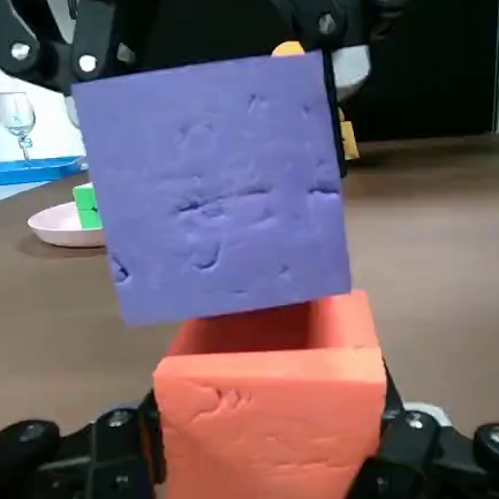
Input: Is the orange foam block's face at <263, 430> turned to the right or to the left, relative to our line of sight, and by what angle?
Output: left by 9 deg
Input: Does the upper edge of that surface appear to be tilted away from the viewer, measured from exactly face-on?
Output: no
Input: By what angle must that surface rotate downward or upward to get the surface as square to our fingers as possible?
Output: turn it up by 5 deg
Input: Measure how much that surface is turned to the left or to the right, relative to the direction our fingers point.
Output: left by 1 deg
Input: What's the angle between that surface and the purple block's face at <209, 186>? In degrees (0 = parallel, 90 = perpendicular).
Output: 5 deg
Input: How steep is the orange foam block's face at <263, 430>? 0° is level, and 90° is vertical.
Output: 86 deg
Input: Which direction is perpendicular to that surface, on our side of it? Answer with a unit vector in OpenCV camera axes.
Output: x=-0.16, y=0.25, z=-0.95
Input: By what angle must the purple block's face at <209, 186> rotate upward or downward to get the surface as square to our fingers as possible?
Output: turn it up by 3 deg
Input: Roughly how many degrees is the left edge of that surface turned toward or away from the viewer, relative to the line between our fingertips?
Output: toward by 3 deg
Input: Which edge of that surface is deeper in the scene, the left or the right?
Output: left
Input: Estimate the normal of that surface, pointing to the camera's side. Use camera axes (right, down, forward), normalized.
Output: x=-0.08, y=0.23, z=-0.97
